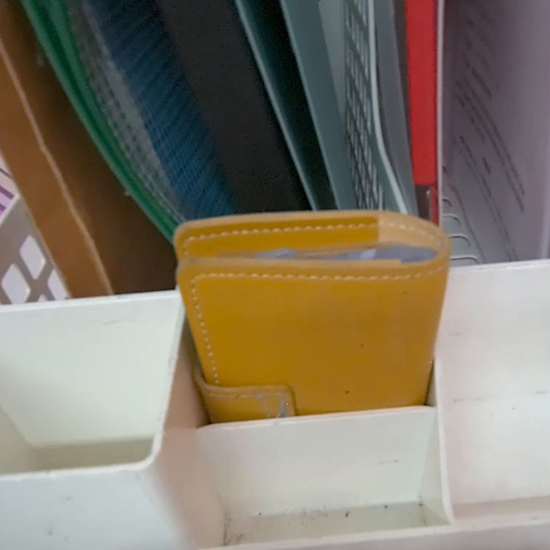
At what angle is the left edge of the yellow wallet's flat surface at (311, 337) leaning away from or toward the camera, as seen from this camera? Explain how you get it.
Normal (right, down, forward): [-0.11, 0.51, -0.85]
Result: away by 4°
